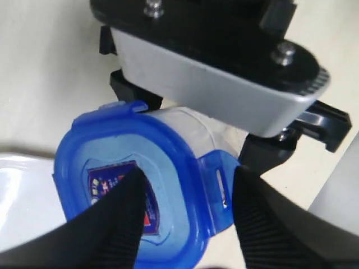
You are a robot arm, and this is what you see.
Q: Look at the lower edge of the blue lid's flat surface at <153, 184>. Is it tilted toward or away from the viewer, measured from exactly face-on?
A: Away.
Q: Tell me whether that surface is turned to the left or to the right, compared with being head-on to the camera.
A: Left.
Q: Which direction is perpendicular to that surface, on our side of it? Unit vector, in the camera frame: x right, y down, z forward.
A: x=-0.40, y=0.20, z=-0.89
